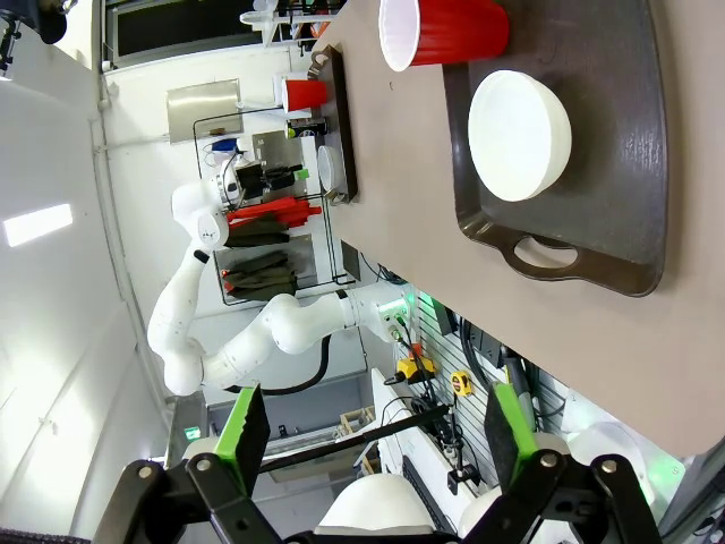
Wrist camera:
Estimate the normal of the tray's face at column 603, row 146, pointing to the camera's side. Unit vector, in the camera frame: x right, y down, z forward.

(-0.94, 0.20, -0.27)

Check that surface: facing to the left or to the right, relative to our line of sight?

Left.

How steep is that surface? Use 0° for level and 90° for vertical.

0°.

